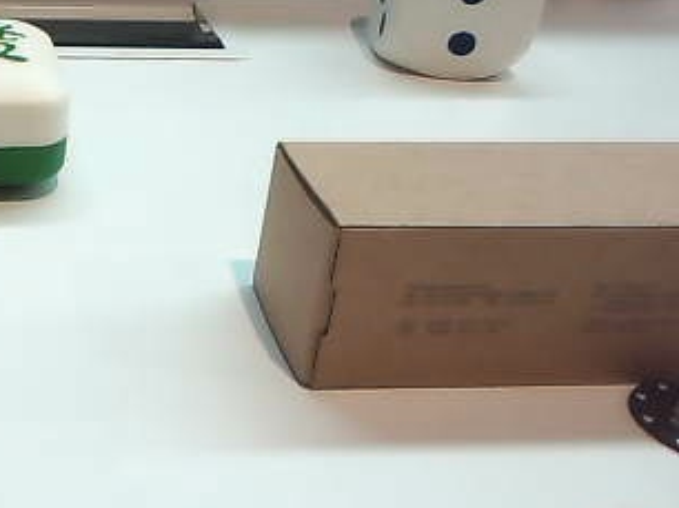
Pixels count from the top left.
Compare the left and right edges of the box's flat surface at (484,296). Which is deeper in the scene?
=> the right edge
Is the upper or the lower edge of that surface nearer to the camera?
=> the upper edge
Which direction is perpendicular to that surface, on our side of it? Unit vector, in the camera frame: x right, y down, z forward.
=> [0.35, 0.51, -0.79]
